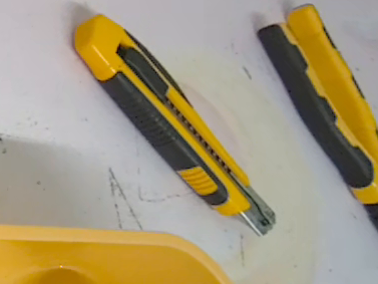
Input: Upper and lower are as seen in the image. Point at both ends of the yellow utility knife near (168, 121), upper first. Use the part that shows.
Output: (85, 21) and (262, 234)
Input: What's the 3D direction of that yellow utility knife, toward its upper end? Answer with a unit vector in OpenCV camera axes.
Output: [-0.52, -0.72, -0.47]
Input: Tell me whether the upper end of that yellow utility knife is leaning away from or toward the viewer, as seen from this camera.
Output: Toward
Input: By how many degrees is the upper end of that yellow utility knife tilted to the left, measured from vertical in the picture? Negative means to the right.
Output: 40
